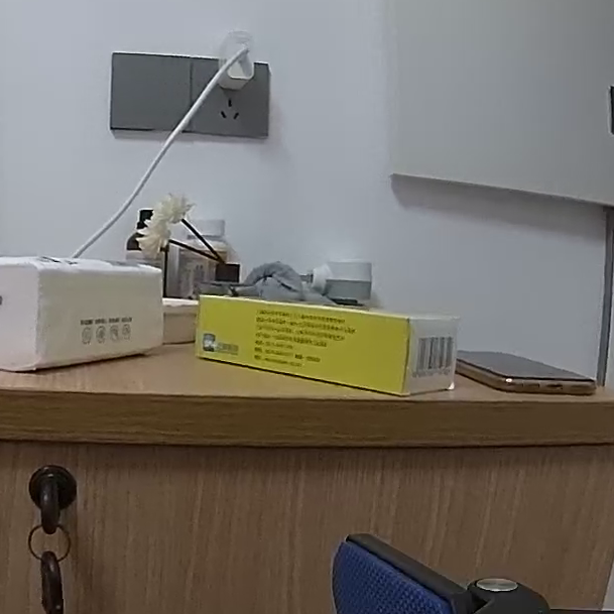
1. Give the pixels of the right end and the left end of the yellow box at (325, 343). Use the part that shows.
(454, 363) and (196, 325)
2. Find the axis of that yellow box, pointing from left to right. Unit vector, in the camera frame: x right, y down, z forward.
[0.77, 0.07, -0.63]
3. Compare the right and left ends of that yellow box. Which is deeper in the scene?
the left end
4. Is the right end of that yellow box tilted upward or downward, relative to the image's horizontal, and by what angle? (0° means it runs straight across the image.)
8 degrees downward
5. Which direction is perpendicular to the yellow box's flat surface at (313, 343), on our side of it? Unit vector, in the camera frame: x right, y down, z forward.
[-0.65, -0.04, -0.76]
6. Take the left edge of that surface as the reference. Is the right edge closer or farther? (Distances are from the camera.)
closer
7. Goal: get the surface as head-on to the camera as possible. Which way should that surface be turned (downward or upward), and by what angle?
turn it 1 degree downward
